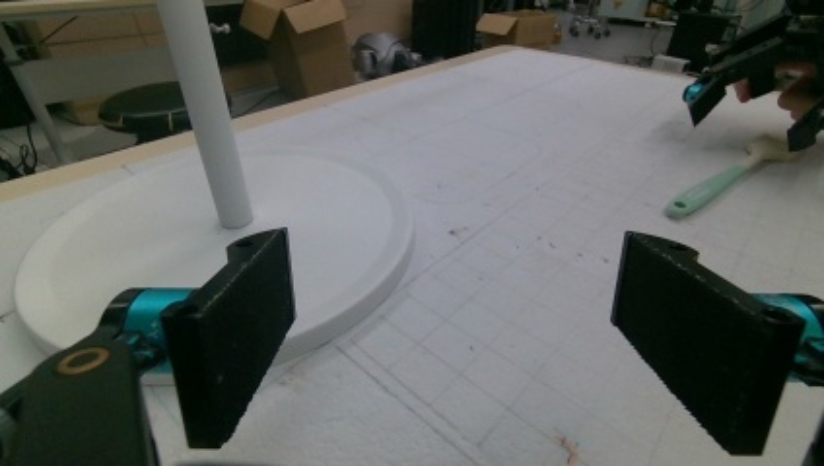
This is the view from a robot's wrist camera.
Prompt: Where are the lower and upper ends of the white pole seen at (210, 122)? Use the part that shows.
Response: (239, 227) and (176, 0)

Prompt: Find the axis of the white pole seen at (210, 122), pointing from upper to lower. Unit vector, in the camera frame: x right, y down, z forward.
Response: (0.00, 0.82, 0.57)

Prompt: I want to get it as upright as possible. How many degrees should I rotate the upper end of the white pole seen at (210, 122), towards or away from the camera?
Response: turn it towards the camera by 1°

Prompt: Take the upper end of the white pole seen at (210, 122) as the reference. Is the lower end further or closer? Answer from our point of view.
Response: further

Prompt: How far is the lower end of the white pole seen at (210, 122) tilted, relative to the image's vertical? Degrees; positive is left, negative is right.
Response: -16

